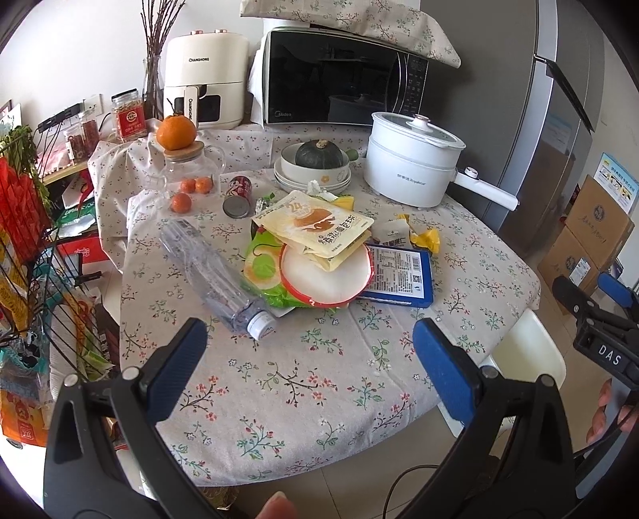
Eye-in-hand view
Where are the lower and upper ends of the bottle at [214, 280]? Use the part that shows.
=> [267, 337] and [167, 220]
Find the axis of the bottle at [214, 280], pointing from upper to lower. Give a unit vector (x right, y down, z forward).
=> [0.74, 0.56, -0.37]
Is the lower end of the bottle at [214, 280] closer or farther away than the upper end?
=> closer
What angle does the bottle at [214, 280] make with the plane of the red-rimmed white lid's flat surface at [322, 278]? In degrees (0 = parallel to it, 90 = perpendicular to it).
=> 1 deg
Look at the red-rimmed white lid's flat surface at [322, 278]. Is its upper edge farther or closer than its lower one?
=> farther
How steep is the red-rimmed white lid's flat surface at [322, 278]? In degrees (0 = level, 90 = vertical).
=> 12 deg
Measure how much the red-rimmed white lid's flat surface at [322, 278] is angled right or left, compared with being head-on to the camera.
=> right by 3 deg
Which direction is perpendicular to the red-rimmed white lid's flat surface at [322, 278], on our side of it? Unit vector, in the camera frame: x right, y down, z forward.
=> [0.04, -0.56, -0.83]
